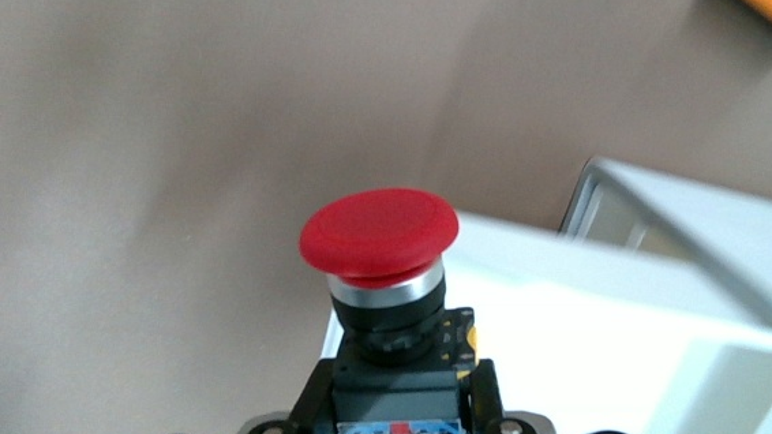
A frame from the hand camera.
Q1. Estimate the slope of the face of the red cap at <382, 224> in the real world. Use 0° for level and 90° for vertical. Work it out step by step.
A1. Normal (right, down, forward): [-0.12, -0.84, -0.52]
Up: [0.03, 0.44, -0.90]
Result: 85°.

